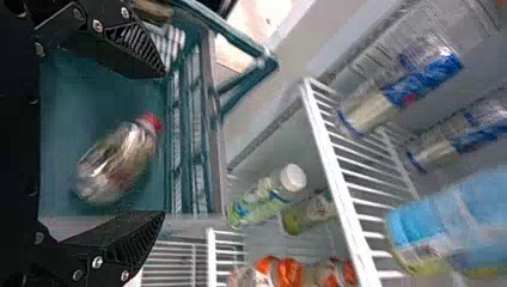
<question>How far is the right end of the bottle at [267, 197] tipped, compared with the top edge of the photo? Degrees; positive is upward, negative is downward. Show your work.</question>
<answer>Ends: right [303, 172]; left [229, 223]
Result: 34</answer>
